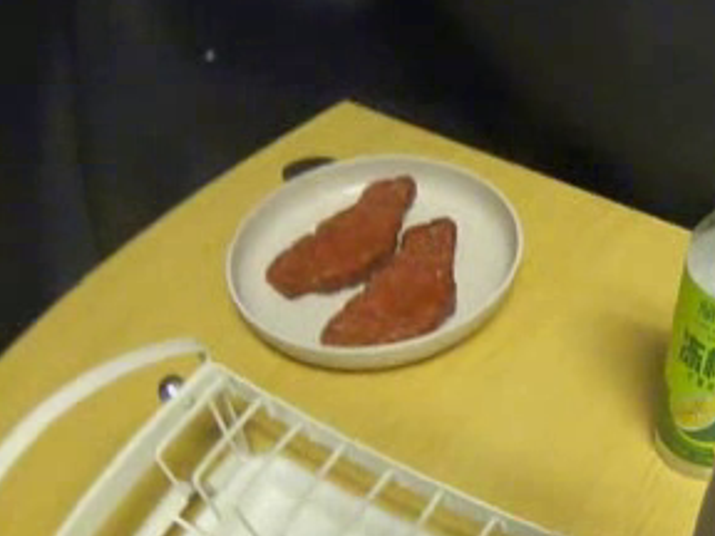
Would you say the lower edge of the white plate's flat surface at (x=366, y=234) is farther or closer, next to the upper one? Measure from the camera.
closer
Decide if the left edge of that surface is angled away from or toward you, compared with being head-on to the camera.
away from me
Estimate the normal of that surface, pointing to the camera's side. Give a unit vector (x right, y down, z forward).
x=-0.17, y=-0.72, z=-0.67
